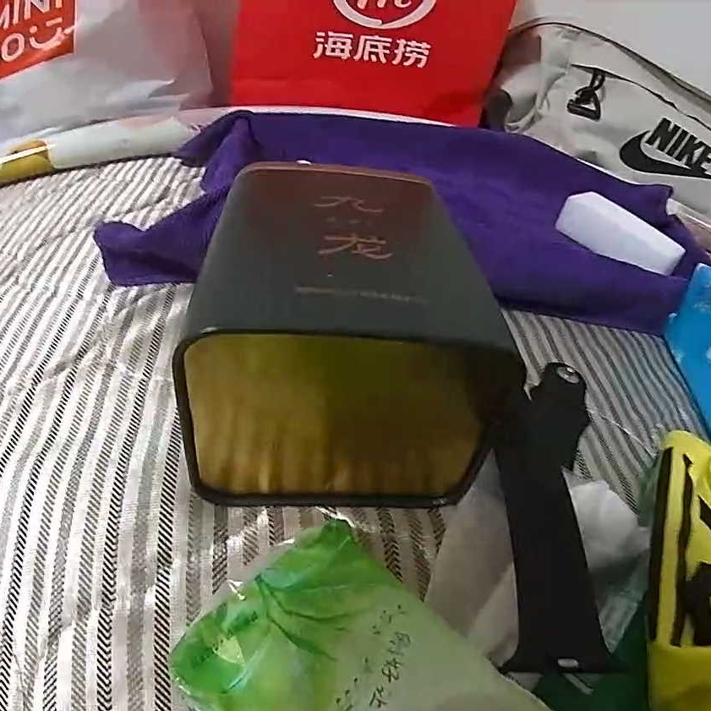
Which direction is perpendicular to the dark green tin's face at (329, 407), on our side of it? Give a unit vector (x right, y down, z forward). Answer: (0.06, 0.63, -0.77)
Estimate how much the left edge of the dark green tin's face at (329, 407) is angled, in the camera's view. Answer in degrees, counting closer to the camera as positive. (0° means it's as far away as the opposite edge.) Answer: 3
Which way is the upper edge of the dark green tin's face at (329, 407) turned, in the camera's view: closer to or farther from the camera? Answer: Closer.
